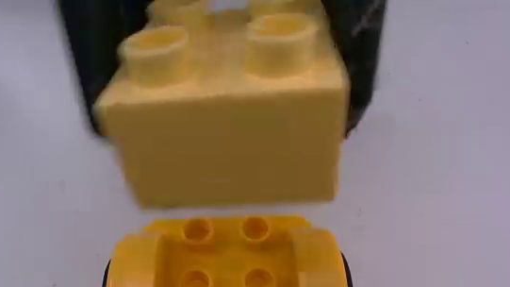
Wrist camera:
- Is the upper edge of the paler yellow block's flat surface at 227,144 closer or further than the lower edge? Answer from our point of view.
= closer
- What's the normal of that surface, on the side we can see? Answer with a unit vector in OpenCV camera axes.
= (0.02, 0.47, -0.89)
